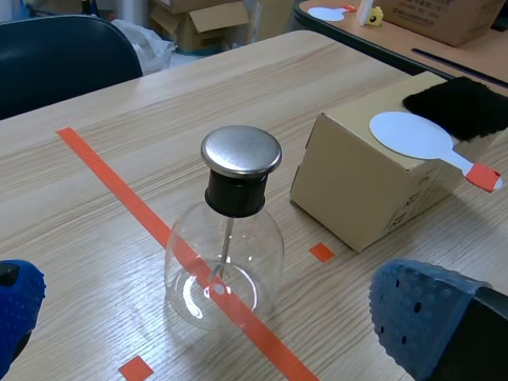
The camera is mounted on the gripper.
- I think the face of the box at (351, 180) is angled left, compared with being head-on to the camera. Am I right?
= Yep
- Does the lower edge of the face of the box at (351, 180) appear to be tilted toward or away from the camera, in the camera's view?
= Away
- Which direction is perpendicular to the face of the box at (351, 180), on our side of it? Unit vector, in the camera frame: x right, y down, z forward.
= (-0.71, 0.33, -0.62)
